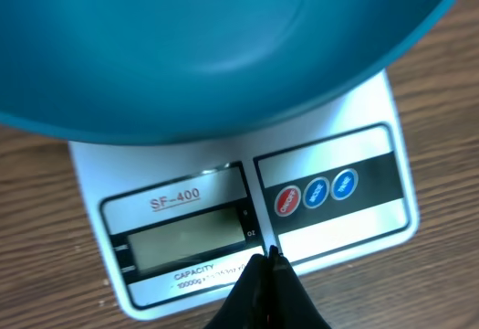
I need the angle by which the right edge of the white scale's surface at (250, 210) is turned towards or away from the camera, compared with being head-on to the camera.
0°.
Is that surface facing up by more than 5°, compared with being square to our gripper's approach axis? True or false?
True.
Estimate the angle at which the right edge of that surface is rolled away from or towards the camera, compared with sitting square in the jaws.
5° away from the camera.
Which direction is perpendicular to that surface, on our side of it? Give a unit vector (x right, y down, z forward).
x=-0.03, y=0.06, z=-1.00
